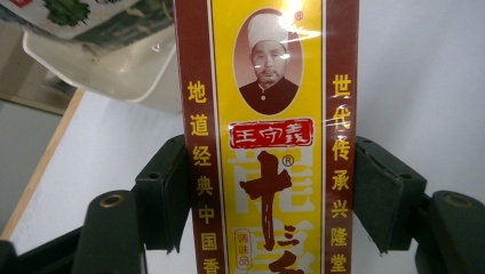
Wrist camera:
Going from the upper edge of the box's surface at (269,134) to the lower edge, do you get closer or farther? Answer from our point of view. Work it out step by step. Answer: Normal (right, down, forward): [-0.02, 0.17, -0.99]
Result: Farther.
